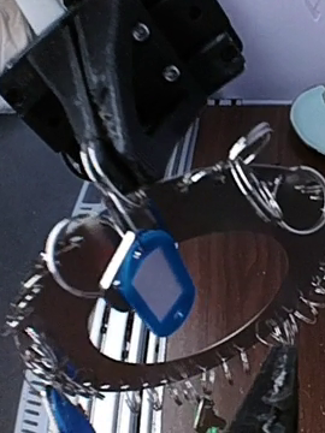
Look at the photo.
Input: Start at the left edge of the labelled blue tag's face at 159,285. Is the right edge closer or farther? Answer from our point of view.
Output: farther
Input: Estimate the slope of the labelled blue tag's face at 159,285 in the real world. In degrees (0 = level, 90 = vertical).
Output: 81 degrees
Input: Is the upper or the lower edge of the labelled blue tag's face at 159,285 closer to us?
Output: upper
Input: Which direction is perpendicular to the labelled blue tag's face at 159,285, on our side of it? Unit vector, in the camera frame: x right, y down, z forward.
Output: [0.67, 0.37, -0.65]
